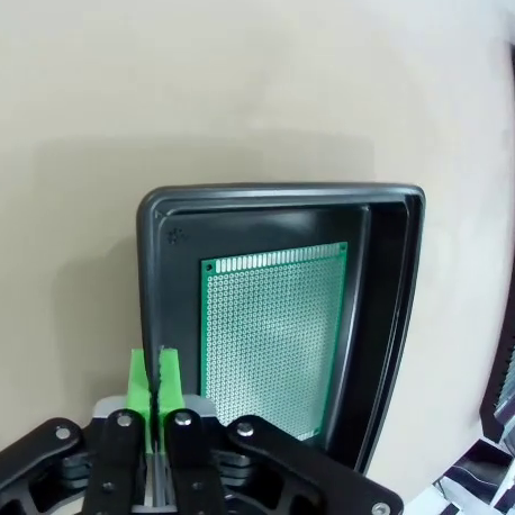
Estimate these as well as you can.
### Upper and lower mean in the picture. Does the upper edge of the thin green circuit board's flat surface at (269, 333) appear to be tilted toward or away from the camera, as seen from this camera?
toward the camera

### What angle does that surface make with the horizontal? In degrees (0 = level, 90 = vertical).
2 degrees

